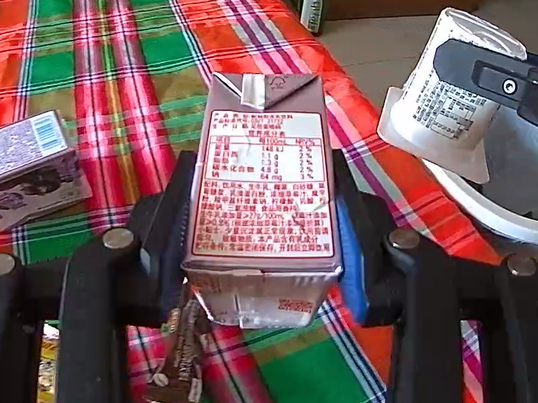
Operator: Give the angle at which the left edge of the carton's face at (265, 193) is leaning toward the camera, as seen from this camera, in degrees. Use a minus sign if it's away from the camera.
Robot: 3
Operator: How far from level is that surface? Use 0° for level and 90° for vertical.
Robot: 6 degrees
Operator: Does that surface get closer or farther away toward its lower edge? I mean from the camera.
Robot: closer
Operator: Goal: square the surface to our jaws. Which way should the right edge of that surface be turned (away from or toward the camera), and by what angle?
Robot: turn it toward the camera by 1 degree
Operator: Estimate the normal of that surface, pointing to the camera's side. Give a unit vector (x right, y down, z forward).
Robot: (0.05, -0.50, -0.86)
